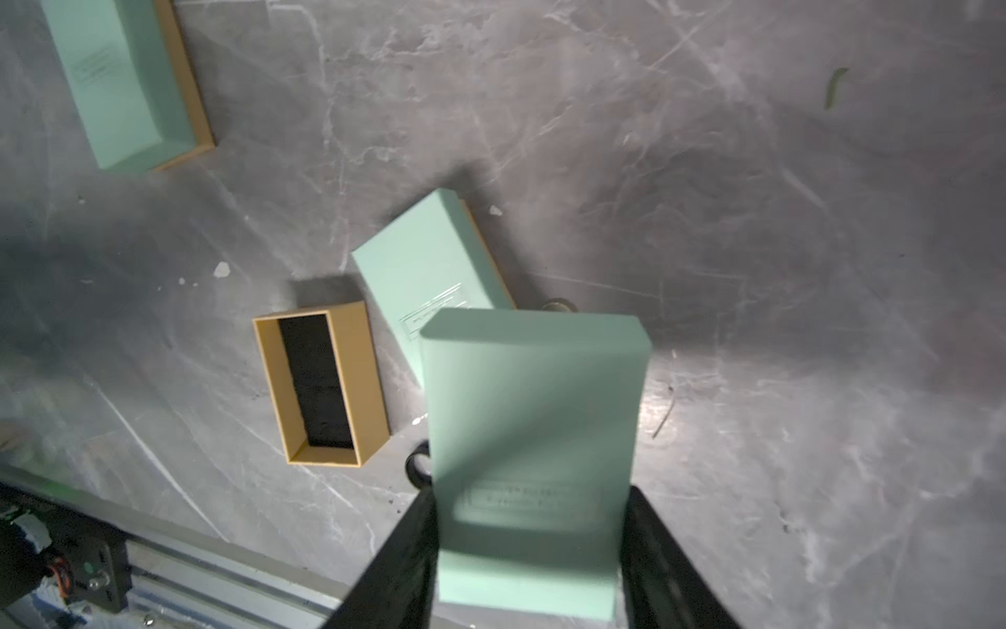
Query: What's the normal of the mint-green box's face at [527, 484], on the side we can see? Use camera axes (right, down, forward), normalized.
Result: [-0.10, 0.27, -0.96]
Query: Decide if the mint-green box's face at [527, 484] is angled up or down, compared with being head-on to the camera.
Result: Down
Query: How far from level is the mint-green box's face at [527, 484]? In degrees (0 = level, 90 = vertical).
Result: 12°
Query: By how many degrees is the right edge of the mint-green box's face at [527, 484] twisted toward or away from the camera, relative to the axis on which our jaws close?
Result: 3° toward the camera
